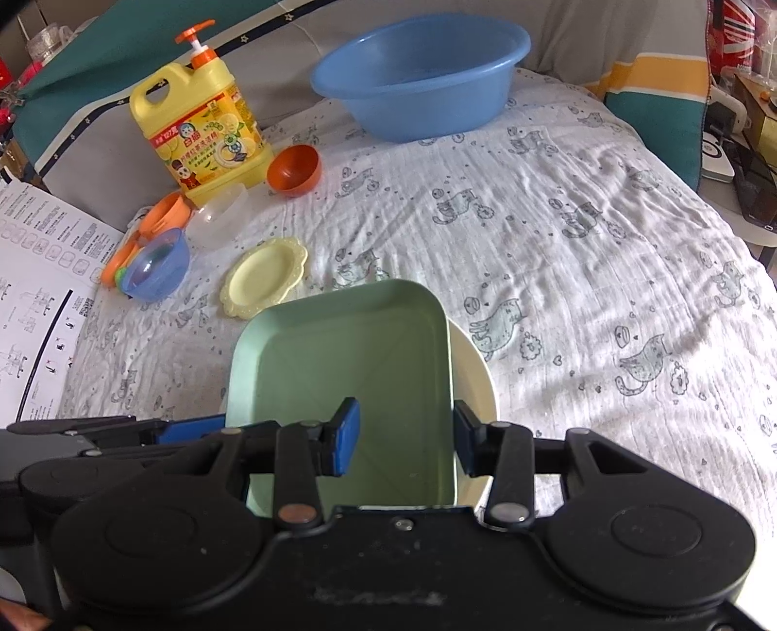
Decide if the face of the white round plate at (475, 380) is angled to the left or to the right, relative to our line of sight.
Left.
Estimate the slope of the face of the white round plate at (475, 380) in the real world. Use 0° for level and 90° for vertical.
6 deg.
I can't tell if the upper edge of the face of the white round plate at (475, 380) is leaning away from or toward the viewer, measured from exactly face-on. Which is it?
Away.
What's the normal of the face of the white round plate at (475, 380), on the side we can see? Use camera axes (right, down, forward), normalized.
[-0.40, -0.50, -0.77]
